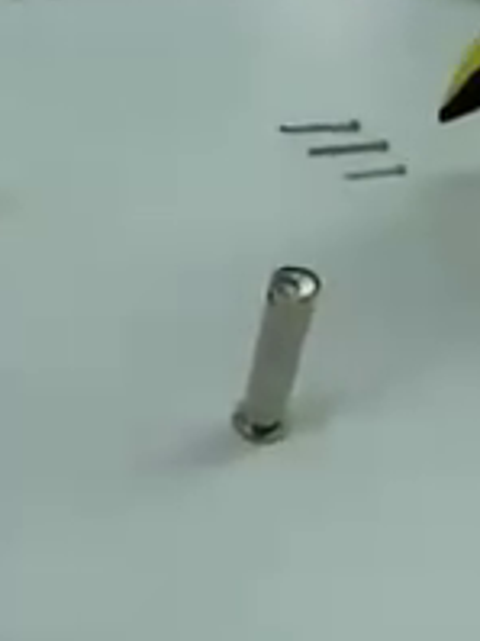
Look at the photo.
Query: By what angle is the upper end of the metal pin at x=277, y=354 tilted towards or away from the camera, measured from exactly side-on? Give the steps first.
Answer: Ends: upper x=300, y=267; lower x=254, y=442
Axis, lower to upper (right, down, forward): (0.14, -0.70, -0.70)
Result: Towards by 47°
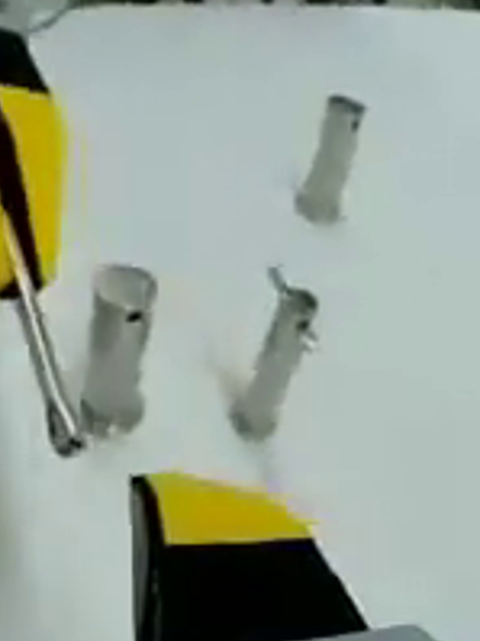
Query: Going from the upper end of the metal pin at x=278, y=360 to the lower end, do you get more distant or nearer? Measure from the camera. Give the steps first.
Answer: Ends: lower x=246, y=437; upper x=306, y=282
Axis, upper to lower (right, down, forward): (-0.21, 0.71, 0.68)
Result: More distant
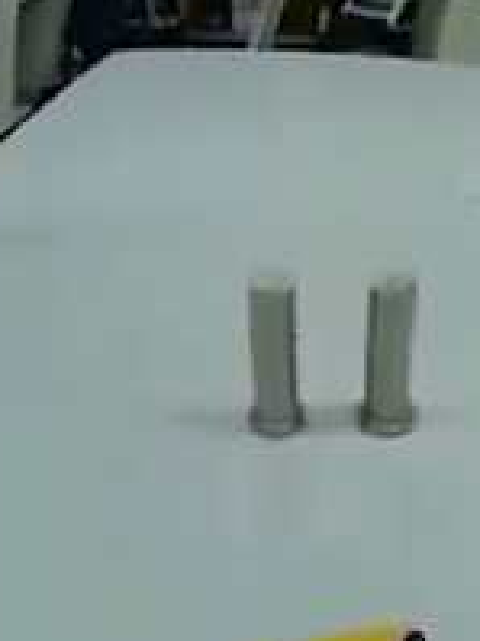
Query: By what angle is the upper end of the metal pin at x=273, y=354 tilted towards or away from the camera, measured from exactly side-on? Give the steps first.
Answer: Ends: upper x=272, y=271; lower x=278, y=436
Axis, lower to upper (right, down, forward): (-0.04, -0.86, -0.50)
Result: Towards by 33°
